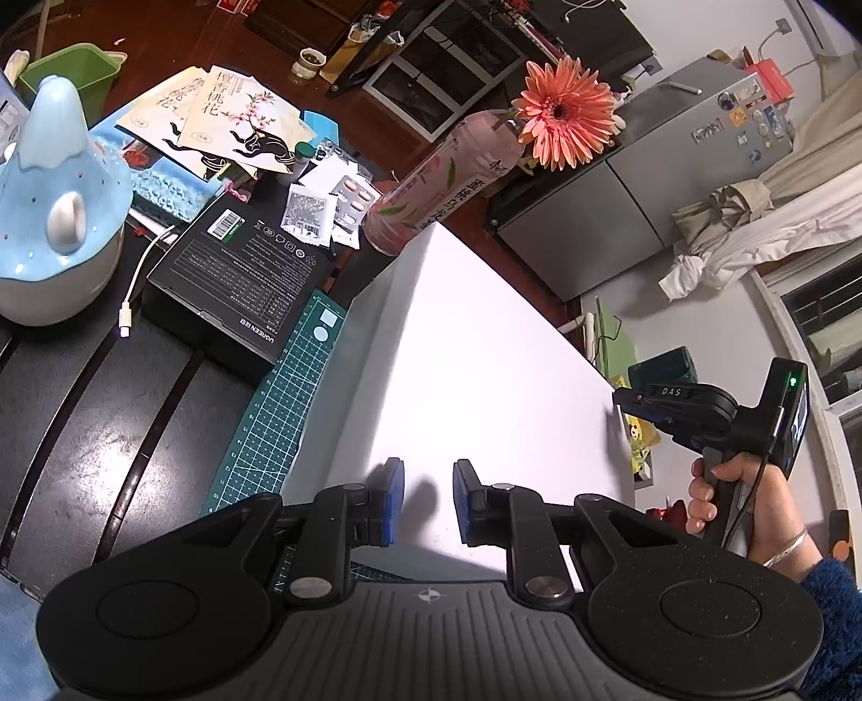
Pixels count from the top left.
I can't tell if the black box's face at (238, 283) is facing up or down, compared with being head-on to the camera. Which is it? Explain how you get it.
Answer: Normal (right, down, forward): x=0.65, y=-0.39, z=-0.65
Result: Up
